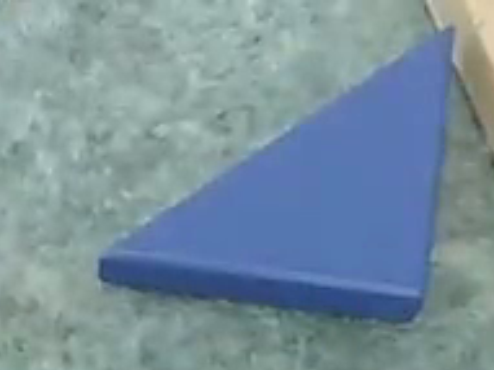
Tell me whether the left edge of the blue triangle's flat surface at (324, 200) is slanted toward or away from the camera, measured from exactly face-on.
toward
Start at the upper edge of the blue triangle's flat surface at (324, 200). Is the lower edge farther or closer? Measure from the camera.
closer
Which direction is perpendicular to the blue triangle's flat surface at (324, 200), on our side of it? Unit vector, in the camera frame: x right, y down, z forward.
[0.11, -0.61, -0.78]
